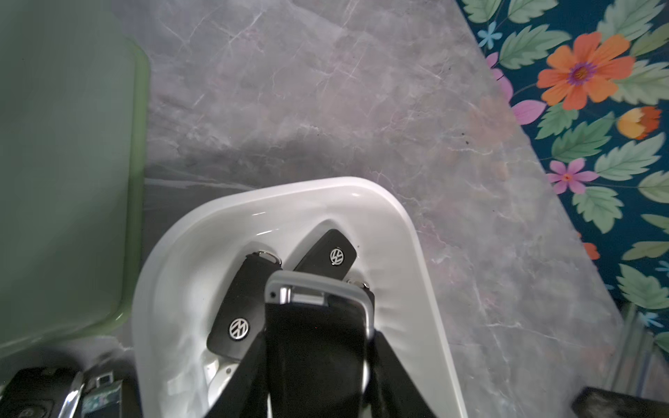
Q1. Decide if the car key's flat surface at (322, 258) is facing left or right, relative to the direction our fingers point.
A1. right

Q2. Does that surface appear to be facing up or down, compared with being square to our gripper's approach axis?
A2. up

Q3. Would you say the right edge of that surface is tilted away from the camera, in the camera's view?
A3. yep

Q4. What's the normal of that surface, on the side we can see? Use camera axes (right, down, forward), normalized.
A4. x=0.43, y=-0.20, z=-0.88

